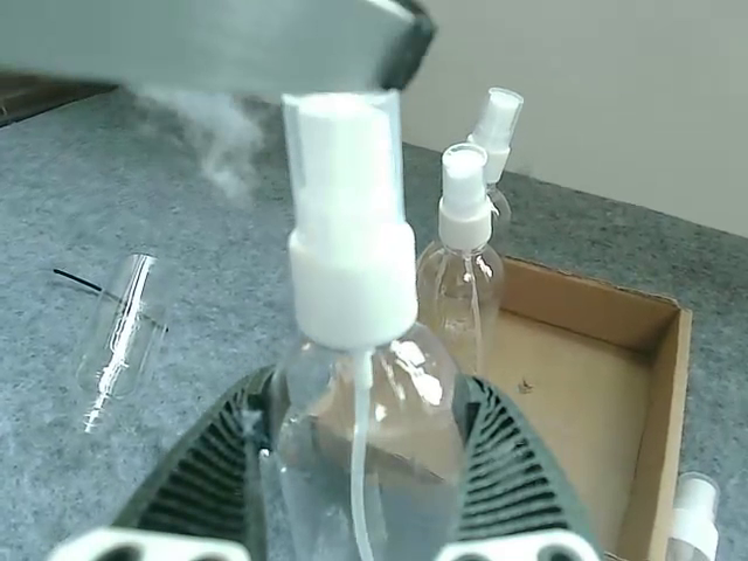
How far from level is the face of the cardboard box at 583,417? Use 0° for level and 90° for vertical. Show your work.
Normal (right, down, forward): [-0.03, -0.76, -0.65]
Up: [-0.02, -0.77, -0.64]
Result: 1 degree.
